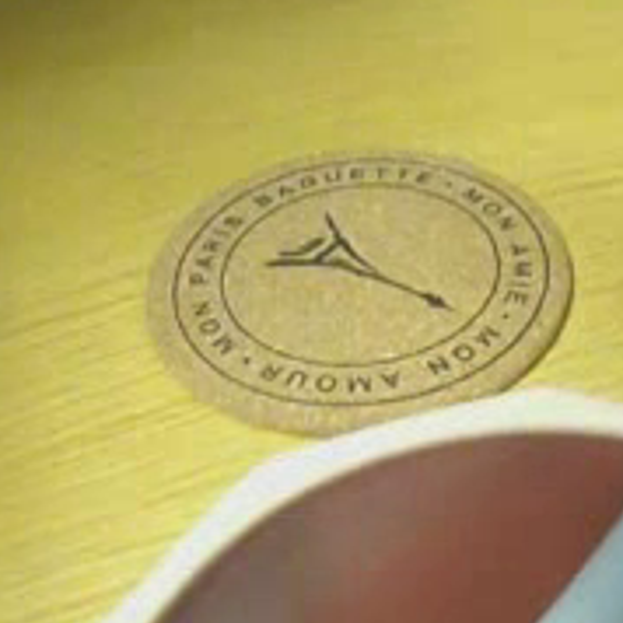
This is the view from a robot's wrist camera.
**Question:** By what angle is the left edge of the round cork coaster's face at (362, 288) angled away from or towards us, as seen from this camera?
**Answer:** 8 deg away from us

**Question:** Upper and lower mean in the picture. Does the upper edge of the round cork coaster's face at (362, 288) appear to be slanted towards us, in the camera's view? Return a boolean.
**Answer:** false

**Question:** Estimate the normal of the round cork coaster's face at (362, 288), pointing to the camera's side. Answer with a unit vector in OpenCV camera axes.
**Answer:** (-0.14, -0.69, -0.71)

